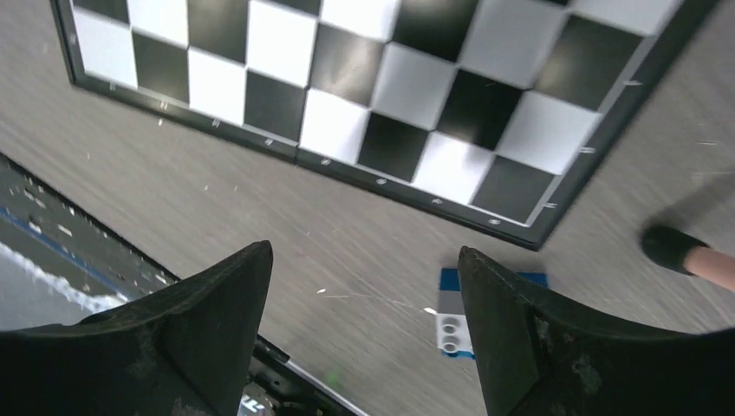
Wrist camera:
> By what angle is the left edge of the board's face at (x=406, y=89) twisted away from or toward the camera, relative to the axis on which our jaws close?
away by 13°
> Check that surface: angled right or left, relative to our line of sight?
left
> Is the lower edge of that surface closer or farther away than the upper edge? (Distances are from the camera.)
farther away
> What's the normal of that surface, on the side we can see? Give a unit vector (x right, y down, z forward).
(-0.23, 0.55, -0.80)
